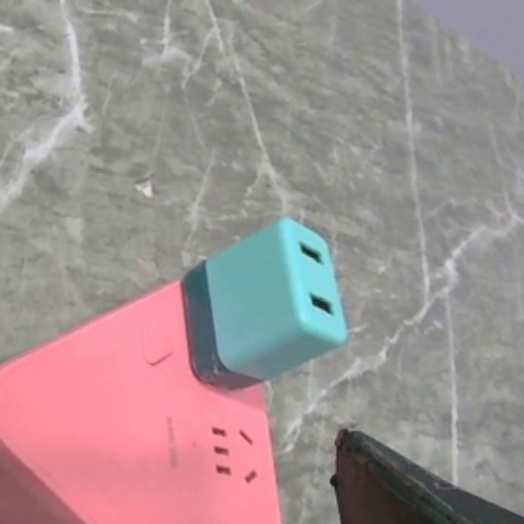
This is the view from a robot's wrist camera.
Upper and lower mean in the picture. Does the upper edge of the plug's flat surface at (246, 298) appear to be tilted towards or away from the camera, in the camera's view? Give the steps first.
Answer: Normal (right, down, forward): [-0.58, -0.30, -0.75]
Result: Away from the camera.
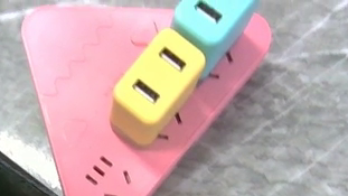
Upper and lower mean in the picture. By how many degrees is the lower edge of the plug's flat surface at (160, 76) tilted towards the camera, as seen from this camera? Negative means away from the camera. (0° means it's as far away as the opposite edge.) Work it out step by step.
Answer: Normal (right, down, forward): [0.14, -0.34, -0.93]
Result: 23
